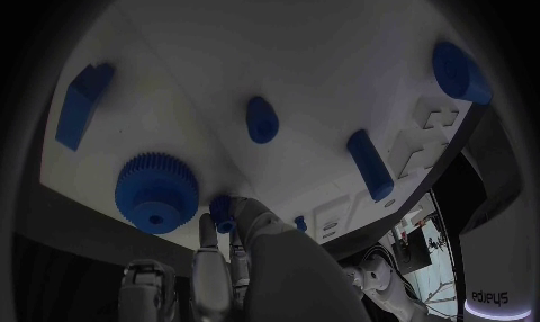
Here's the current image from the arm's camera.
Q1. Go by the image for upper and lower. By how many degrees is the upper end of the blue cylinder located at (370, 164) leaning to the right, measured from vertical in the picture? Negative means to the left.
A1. -30

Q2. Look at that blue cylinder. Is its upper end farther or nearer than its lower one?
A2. Farther

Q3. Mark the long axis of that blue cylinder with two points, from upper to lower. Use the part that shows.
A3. (351, 135) and (387, 196)

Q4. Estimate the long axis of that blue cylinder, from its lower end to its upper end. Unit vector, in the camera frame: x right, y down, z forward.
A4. (-0.32, -0.67, 0.67)

